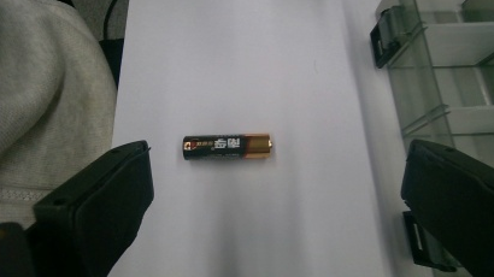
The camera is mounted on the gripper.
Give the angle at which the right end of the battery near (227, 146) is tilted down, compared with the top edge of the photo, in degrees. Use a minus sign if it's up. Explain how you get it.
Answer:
Ends: right (271, 145); left (182, 148)
Result: -2
